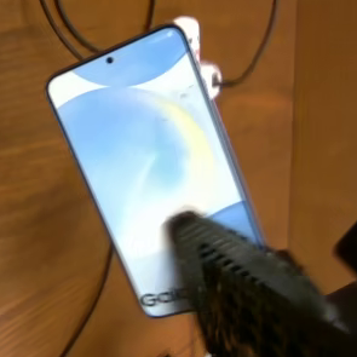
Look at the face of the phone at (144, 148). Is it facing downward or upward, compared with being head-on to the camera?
down
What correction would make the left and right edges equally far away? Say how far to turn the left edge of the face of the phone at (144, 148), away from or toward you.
turn it 2 degrees away from me
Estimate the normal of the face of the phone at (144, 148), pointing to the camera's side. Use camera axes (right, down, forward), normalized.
(0.10, 0.35, -0.93)
